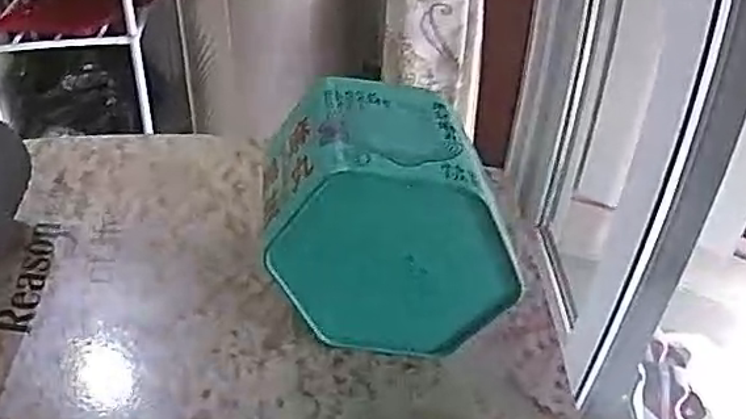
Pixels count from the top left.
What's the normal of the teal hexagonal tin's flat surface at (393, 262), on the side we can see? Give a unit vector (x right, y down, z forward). x=0.07, y=0.55, z=-0.83
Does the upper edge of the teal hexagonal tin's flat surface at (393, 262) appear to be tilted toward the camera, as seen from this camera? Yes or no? Yes.
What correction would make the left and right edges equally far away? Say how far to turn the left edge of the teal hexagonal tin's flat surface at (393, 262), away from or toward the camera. Turn it 5 deg away from the camera.
